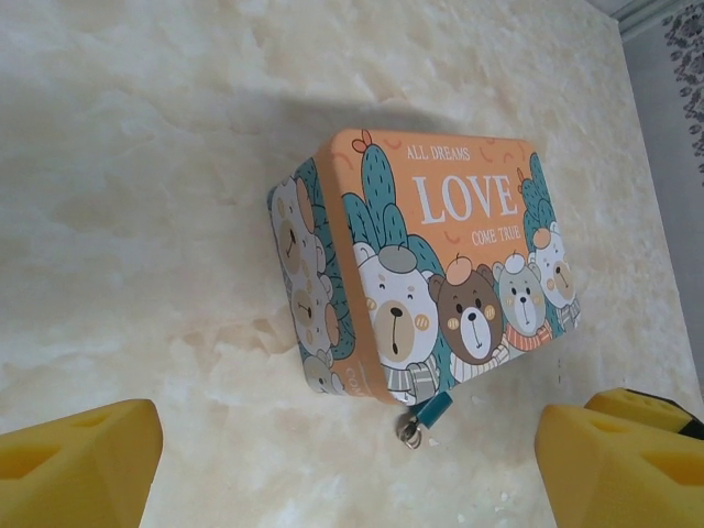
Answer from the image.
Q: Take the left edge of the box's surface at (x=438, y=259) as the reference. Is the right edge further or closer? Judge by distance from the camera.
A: Further
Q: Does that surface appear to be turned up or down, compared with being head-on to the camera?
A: Up
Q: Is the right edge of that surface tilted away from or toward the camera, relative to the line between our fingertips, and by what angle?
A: 34 deg away from the camera
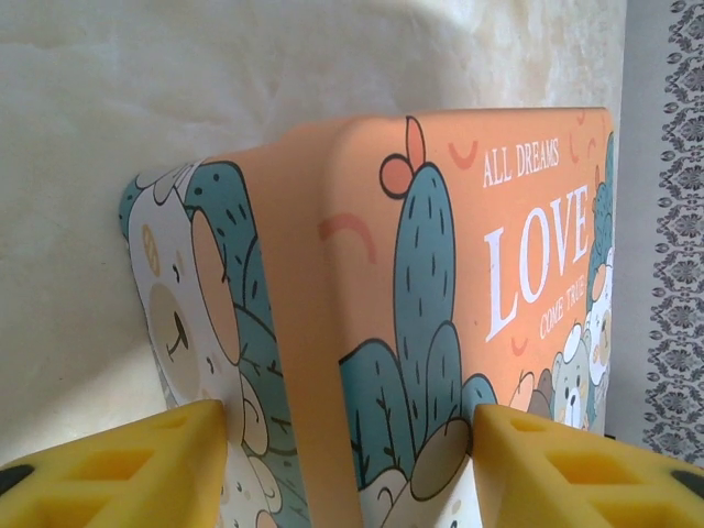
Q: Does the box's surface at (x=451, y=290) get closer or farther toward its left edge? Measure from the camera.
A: Closer
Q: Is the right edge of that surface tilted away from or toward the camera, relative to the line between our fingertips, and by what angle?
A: 48 deg away from the camera
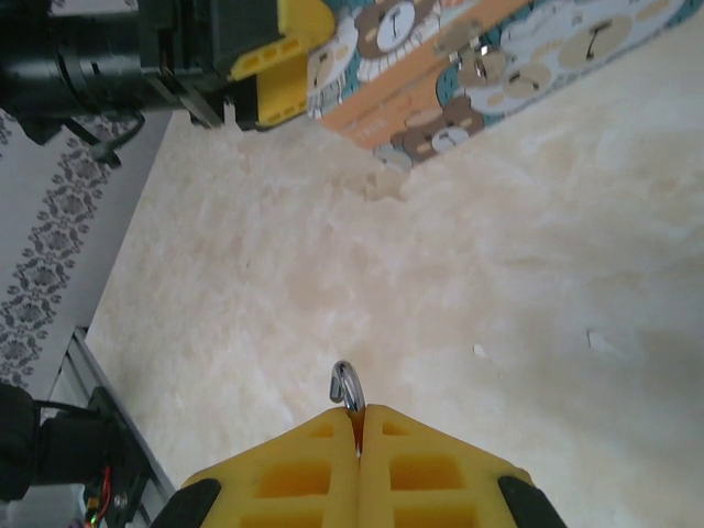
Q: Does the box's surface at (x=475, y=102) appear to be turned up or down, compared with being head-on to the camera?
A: Down
